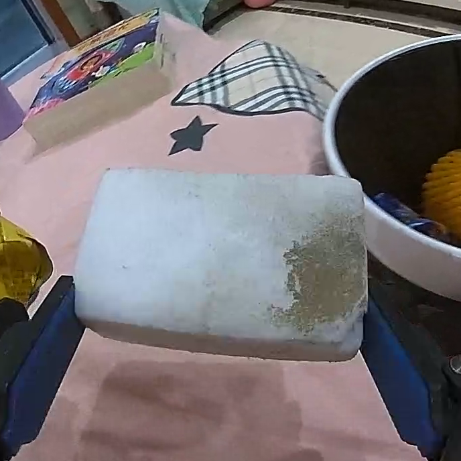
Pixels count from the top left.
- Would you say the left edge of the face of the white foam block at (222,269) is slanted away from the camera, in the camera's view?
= yes
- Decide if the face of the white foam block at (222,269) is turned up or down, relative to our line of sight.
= up
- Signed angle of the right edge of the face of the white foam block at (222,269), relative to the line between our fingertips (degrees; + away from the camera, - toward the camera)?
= -10
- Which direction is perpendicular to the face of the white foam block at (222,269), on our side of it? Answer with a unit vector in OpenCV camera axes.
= (-0.15, -0.44, -0.89)
